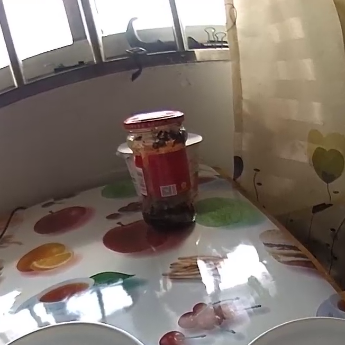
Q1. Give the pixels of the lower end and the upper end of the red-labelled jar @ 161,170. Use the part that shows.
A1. 171,229 and 151,111

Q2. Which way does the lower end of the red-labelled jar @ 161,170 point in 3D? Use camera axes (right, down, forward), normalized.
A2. (0.13, 0.95, 0.28)

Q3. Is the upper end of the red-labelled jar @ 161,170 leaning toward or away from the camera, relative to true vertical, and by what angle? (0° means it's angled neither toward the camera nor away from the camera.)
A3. 1 degree away.

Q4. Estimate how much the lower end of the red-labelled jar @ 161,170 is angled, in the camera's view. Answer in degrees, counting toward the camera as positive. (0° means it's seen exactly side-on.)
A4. -16

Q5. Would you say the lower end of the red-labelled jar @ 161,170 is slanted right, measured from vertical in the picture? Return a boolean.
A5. True

